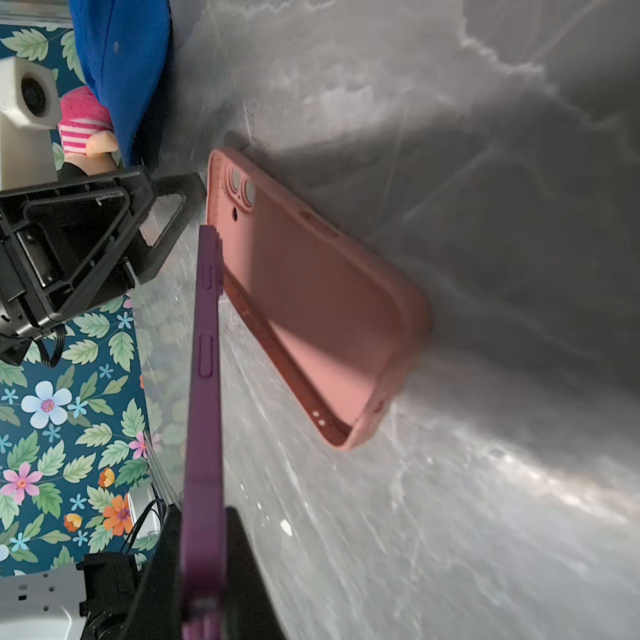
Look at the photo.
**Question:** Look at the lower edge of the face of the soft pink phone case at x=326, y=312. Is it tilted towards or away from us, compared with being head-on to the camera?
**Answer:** Away.

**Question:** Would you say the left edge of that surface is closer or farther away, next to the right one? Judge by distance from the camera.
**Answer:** Farther away.

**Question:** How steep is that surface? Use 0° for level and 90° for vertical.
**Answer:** 1 degree.

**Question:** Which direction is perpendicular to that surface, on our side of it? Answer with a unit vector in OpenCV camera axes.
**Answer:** x=-0.77, y=0.17, z=-0.61

